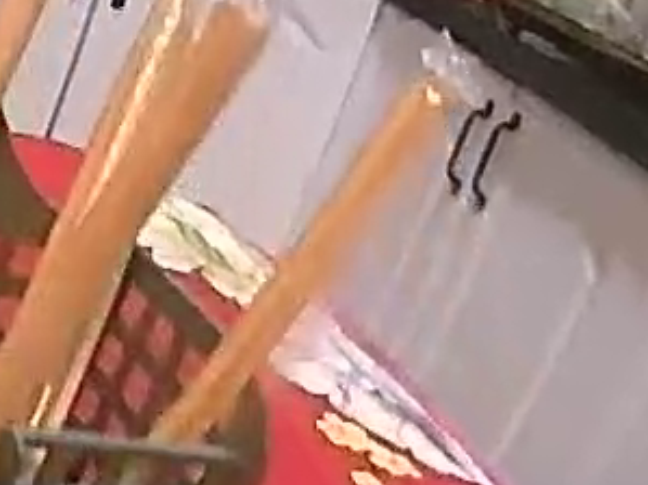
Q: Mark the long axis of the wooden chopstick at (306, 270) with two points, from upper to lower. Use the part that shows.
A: (438, 84) and (166, 450)
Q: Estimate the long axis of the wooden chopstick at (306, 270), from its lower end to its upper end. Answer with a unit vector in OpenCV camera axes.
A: (0.61, -0.78, -0.10)
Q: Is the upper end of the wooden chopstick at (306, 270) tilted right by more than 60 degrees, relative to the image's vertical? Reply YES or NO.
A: NO
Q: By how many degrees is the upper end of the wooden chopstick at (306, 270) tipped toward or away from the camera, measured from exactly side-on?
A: toward by 7 degrees
